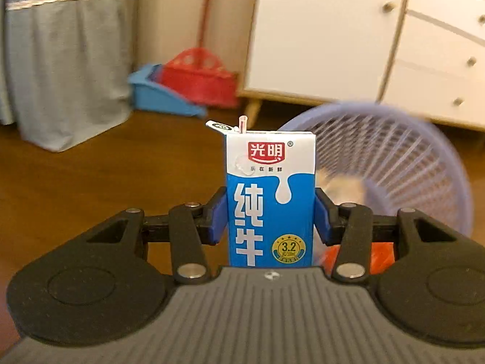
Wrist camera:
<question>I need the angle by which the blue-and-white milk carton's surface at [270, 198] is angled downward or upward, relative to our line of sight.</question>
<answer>13° down</answer>
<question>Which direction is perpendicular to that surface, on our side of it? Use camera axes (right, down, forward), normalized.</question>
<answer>[-0.14, 0.16, -0.98]</answer>
